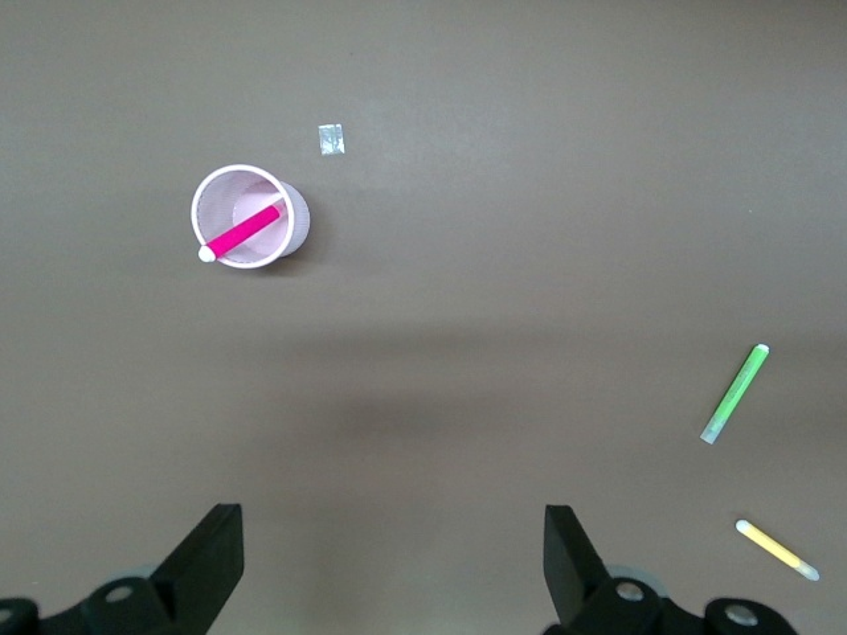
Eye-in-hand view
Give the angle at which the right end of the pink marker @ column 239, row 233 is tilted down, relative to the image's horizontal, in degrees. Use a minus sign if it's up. -33
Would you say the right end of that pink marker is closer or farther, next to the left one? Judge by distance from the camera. Farther
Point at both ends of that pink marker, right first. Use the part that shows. column 277, row 209 and column 200, row 259
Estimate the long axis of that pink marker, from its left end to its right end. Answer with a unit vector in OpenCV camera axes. [0.41, -0.55, 0.73]
